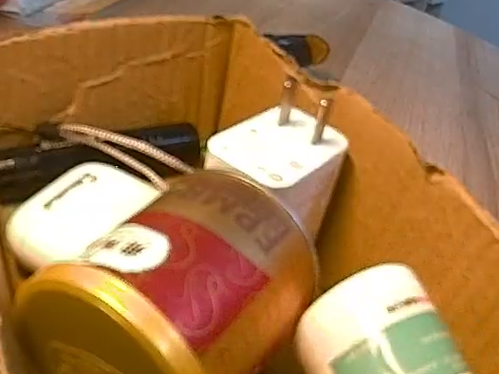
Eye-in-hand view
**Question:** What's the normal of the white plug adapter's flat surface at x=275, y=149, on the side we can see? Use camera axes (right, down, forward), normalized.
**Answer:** (0.22, -0.79, -0.58)

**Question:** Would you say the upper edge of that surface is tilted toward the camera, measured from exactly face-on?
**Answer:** Nope

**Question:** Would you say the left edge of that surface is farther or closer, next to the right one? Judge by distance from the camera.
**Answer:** Closer

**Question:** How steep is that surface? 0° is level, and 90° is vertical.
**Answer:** 2 deg

